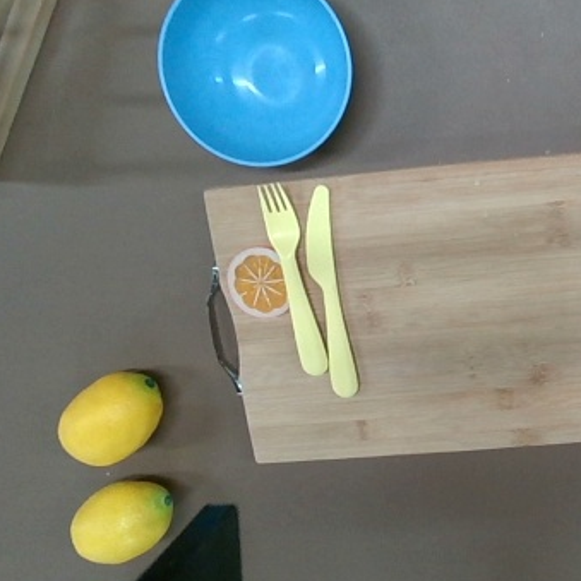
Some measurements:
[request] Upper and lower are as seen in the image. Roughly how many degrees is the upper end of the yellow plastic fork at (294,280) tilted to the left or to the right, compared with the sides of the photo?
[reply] 13° left.
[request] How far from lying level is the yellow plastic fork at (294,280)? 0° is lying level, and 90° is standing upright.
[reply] 0°.
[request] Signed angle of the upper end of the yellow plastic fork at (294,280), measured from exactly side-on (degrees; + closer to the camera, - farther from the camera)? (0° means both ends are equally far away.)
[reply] 11
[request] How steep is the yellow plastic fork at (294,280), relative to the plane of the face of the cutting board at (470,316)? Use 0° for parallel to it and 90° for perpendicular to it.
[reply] 1°.
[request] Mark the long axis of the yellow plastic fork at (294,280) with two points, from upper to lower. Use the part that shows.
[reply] (272,183) and (316,375)
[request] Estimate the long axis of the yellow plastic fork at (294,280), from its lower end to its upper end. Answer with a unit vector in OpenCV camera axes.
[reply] (-0.22, -0.96, -0.19)
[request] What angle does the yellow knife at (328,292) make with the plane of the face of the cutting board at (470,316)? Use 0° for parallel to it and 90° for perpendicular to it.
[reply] 1°.
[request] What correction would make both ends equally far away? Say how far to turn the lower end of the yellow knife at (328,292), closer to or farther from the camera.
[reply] Turn it 13° closer to the camera.
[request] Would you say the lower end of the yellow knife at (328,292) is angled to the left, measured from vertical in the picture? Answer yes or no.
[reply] No.
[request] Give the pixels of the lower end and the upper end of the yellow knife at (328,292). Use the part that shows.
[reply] (348,396) and (309,187)
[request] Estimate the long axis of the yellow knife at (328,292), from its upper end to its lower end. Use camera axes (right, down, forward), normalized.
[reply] (0.19, 0.96, 0.20)
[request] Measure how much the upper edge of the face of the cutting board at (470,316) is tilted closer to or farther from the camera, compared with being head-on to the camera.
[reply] 18° closer.
